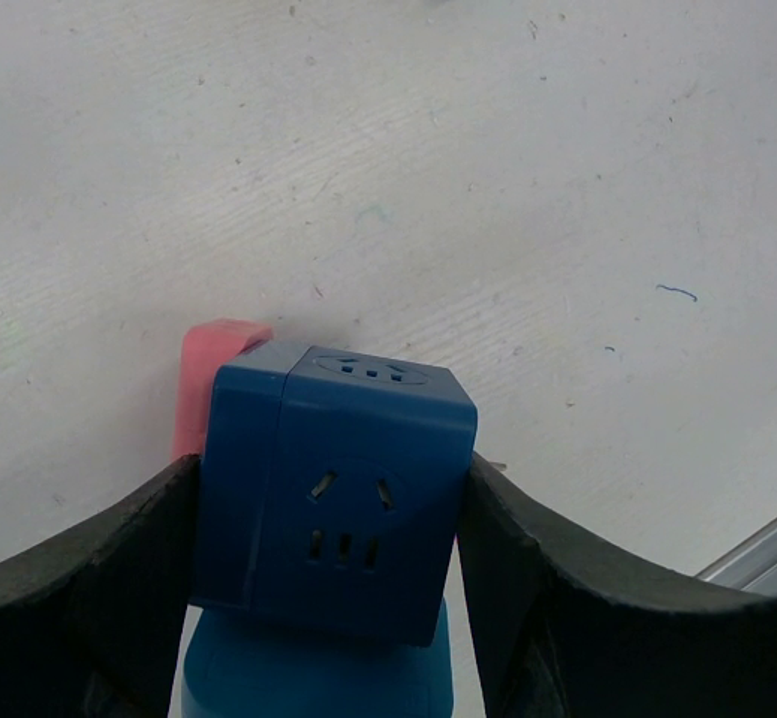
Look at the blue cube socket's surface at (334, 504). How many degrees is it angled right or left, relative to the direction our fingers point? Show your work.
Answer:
Normal (right, down, forward): x=0.02, y=0.06, z=-1.00
Fingers: x=-0.03, y=-0.74, z=0.67
Result: left by 3 degrees
